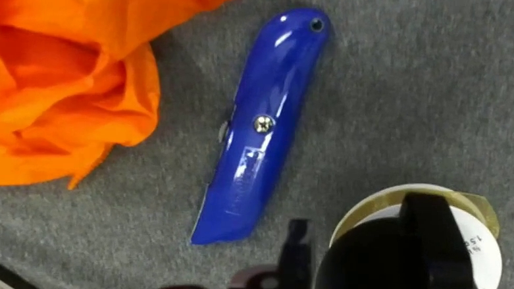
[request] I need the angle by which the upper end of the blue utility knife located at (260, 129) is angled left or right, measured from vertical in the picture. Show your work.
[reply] Ends: upper (301, 2); lower (219, 252)
Result: 18 degrees right
